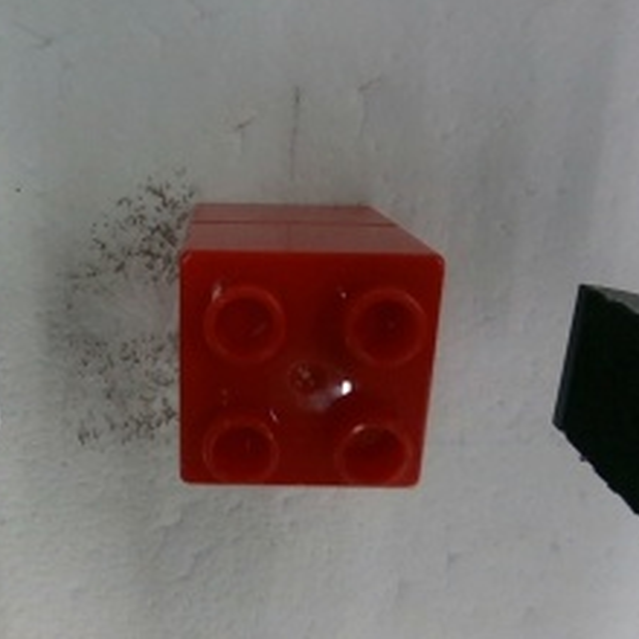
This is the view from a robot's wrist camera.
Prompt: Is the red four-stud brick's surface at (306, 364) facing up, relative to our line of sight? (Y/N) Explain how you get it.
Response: Normal (right, down, forward): x=0.14, y=0.29, z=-0.95
Result: N

